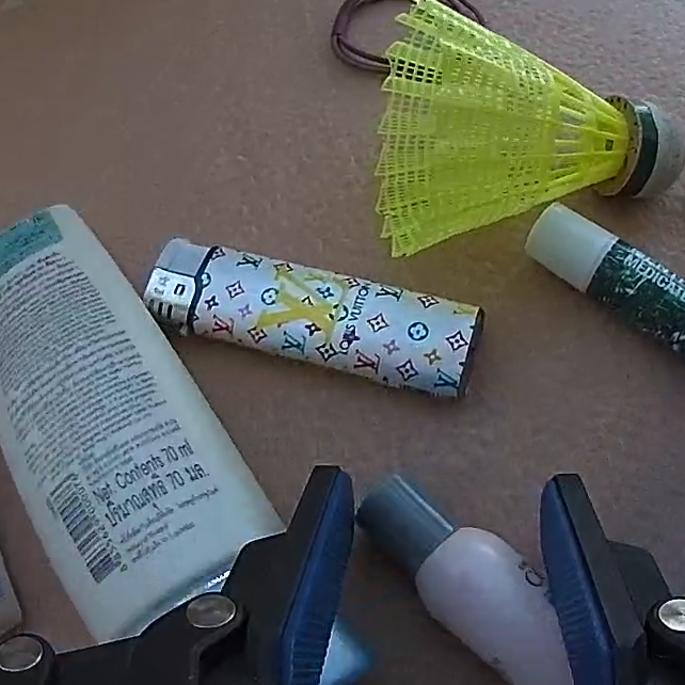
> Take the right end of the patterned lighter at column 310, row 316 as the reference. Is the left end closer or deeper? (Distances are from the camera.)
Deeper
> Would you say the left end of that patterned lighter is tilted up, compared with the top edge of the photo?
Yes
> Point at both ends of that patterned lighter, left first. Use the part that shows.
column 148, row 274 and column 473, row 357
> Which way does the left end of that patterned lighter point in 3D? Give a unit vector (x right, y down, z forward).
x=-0.93, y=-0.24, z=0.27
